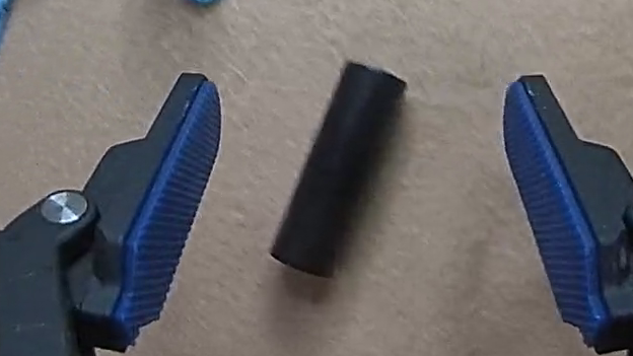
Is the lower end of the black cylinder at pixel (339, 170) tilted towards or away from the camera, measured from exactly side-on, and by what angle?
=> 4 degrees away
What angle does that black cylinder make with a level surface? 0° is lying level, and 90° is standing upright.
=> 2 degrees
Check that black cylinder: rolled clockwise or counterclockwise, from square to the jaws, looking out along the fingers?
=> clockwise
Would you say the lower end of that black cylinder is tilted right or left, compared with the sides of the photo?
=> left
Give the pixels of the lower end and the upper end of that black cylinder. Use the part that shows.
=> (296, 269) and (380, 70)
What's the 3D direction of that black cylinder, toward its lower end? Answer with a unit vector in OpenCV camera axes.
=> [-0.38, 0.92, 0.09]
